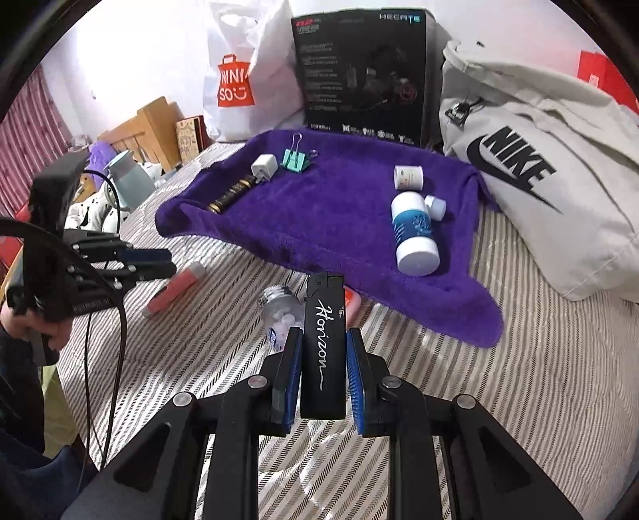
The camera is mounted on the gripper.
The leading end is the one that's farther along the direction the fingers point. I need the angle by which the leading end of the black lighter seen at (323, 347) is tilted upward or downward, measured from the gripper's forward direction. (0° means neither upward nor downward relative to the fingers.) 46° up
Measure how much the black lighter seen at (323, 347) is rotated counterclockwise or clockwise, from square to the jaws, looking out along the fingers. 1° CW
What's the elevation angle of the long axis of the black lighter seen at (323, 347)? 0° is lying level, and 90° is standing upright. 6°
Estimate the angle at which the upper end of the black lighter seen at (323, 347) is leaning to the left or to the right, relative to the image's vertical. 1° right
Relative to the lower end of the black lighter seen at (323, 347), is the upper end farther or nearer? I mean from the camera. Farther
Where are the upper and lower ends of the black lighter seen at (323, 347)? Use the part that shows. (324, 273) and (323, 420)
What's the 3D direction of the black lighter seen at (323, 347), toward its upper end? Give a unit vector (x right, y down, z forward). (0.02, -0.85, 0.53)
